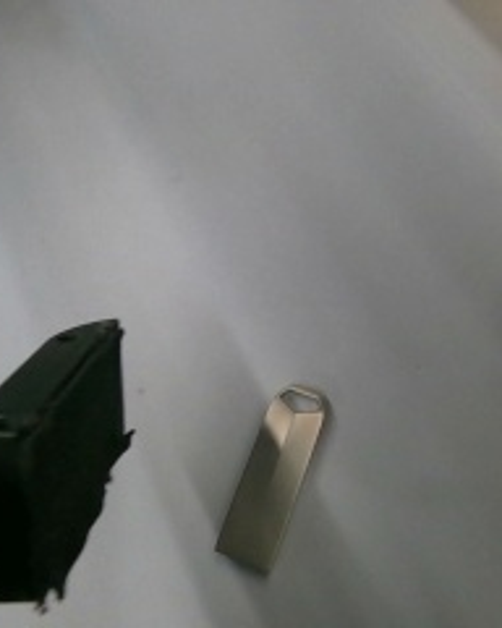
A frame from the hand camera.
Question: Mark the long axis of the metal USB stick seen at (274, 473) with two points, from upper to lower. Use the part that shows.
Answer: (305, 387) and (241, 566)

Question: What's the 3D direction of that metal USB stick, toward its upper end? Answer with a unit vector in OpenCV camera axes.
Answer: (0.36, -0.86, 0.36)

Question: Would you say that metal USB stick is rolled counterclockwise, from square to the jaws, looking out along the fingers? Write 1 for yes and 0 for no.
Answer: 0

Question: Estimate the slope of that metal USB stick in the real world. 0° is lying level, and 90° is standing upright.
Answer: 2°

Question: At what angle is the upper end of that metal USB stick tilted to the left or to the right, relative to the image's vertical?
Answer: to the right by 20°

